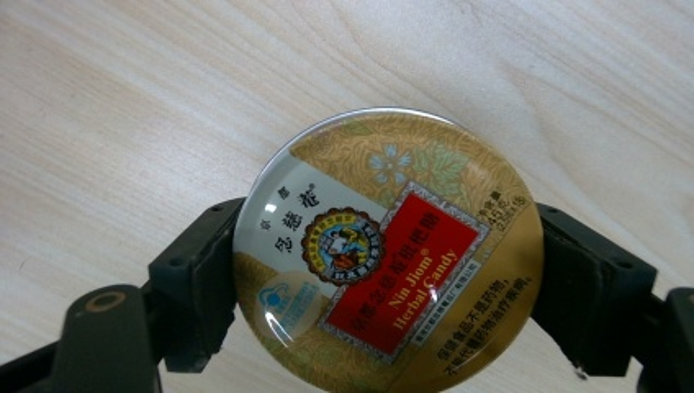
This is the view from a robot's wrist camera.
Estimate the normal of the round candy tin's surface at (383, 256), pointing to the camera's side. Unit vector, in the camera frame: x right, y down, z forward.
x=0.01, y=0.21, z=-0.98
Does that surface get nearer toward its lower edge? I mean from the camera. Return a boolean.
false
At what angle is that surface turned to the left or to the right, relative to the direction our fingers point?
0°
